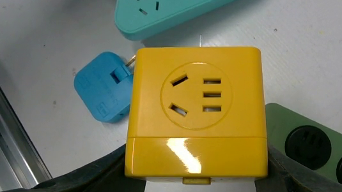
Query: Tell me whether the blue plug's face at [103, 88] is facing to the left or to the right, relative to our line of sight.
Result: To the left.
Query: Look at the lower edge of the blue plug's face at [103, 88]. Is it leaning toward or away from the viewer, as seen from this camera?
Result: Toward the viewer.
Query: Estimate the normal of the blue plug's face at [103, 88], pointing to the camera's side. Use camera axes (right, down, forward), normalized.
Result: x=-0.28, y=-0.20, z=-0.94
